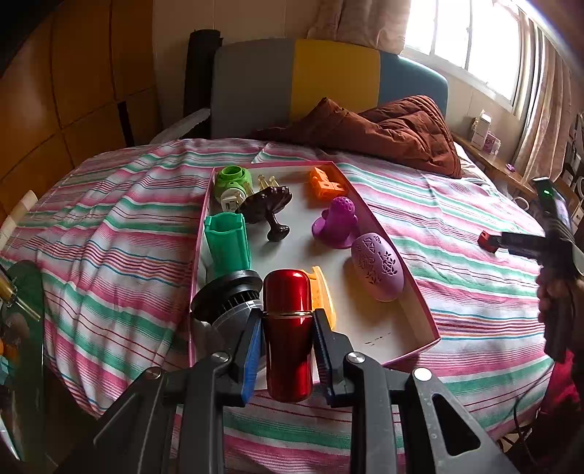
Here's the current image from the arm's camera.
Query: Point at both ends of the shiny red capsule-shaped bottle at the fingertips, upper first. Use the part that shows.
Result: (286, 269) and (289, 402)
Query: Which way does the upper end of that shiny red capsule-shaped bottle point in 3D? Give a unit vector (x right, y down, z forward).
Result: (-0.03, -0.97, 0.23)
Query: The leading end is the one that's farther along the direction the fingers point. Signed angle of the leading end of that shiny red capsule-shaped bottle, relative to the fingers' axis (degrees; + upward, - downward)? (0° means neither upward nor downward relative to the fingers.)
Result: 66
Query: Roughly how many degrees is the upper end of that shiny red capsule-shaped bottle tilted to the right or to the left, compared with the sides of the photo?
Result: 2 degrees left
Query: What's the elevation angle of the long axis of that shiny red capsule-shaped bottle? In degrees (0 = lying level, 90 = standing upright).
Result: 34 degrees
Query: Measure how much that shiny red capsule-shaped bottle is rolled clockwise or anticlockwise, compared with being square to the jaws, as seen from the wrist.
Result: 2 degrees anticlockwise
